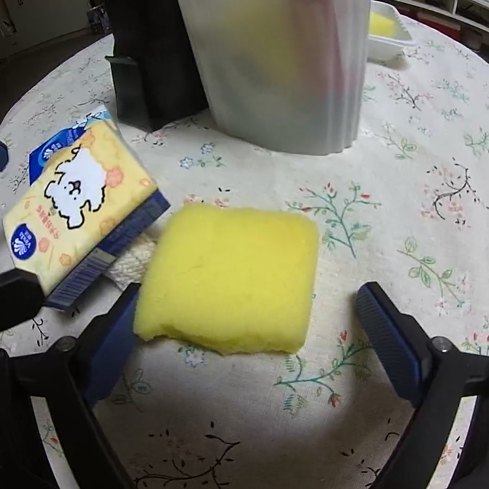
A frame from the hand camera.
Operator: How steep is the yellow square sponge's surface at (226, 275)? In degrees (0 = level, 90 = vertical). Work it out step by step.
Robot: Normal (right, down, forward): (-0.09, -0.45, -0.89)
Up: (-0.10, -0.47, -0.88)
Result: 2 deg
